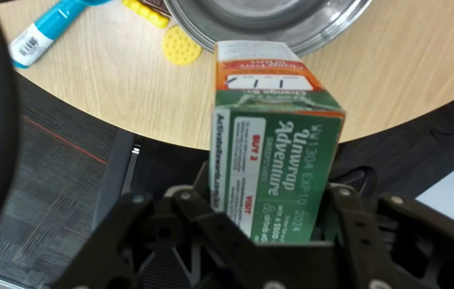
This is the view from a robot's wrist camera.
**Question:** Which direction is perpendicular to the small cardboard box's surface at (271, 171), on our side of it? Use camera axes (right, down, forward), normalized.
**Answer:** [0.06, 0.49, -0.87]

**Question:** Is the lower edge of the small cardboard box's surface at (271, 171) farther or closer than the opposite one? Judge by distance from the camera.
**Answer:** Farther.

